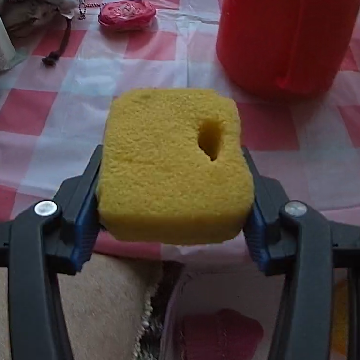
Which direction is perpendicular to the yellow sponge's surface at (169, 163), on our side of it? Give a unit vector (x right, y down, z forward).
[0.03, -0.56, -0.83]
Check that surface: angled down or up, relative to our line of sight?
Up
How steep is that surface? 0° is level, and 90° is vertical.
6°
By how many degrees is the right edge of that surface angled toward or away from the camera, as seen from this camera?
0°
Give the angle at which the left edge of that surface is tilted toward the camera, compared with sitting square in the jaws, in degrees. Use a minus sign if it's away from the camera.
0
